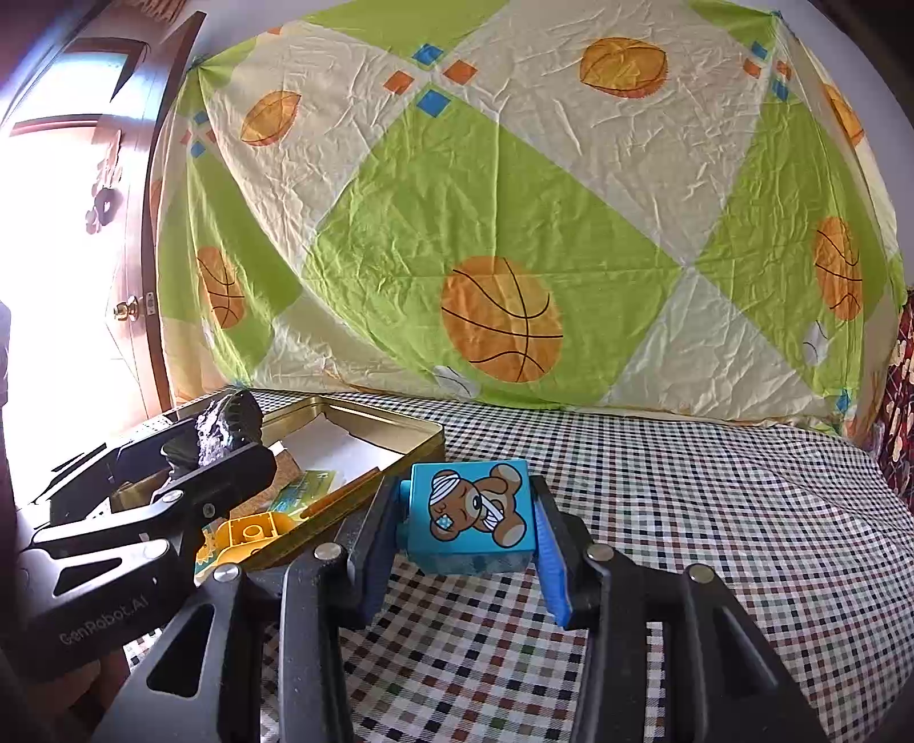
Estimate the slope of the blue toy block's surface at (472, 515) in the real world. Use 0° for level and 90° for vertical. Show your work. Normal (right, down, forward): [-0.10, -0.69, -0.72]
Up: [-0.02, -0.96, -0.27]
Result: 30°.
